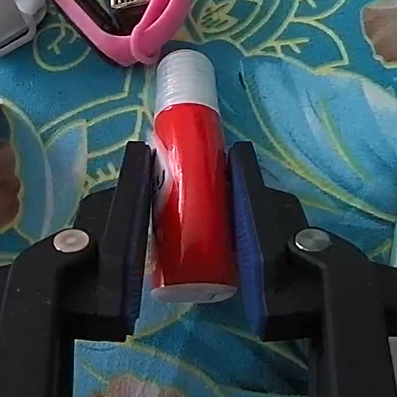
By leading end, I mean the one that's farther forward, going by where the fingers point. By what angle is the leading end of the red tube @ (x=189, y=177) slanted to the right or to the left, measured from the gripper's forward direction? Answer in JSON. {"direction": "left", "degrees": 3}
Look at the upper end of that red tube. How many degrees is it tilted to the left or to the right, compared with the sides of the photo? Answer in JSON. {"direction": "left", "degrees": 4}
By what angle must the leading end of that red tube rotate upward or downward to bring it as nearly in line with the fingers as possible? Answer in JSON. {"turn": "down", "degrees": 28}
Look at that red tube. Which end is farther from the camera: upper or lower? upper
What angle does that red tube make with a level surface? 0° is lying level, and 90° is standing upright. 14 degrees
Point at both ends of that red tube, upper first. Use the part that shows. (x=181, y=50) and (x=198, y=302)
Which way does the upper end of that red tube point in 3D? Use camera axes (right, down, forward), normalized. (-0.07, -0.89, 0.46)
